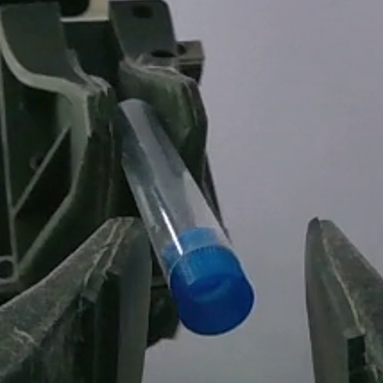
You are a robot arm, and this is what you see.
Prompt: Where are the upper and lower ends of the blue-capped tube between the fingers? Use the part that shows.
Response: column 120, row 103 and column 230, row 329

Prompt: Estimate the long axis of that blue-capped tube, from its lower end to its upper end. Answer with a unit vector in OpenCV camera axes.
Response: (-0.26, -0.46, 0.85)

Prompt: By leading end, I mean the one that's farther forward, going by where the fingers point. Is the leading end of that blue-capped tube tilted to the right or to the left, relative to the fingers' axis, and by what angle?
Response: 21° left

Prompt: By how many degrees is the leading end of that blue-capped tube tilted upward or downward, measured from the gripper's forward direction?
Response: 25° down

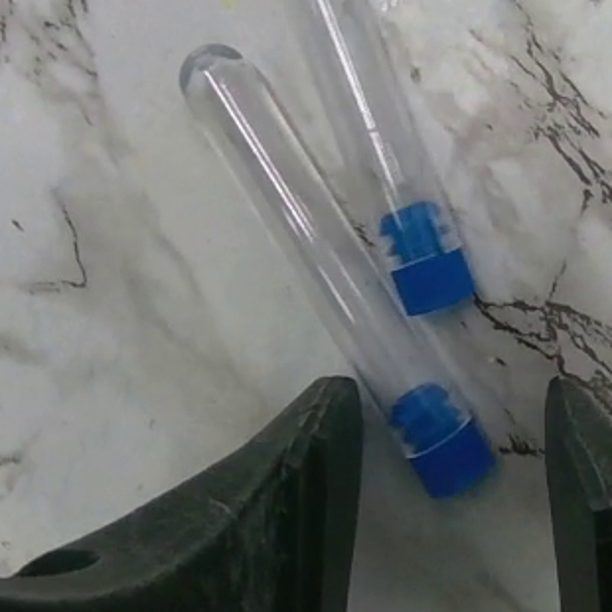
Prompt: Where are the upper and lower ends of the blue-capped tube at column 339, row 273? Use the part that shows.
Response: column 197, row 50 and column 474, row 485

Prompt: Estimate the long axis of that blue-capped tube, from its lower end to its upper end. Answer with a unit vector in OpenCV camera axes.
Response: (-0.53, -0.85, 0.02)

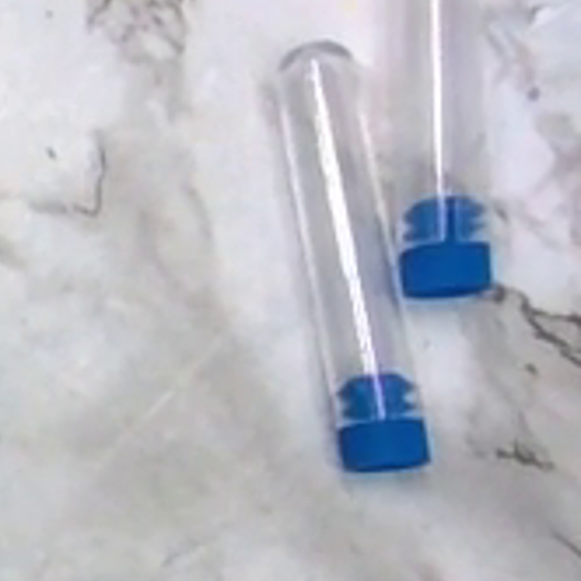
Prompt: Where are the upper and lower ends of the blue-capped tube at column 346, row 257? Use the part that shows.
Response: column 308, row 44 and column 383, row 470

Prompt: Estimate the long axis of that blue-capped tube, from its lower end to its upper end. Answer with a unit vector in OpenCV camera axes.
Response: (-0.16, -0.95, 0.25)

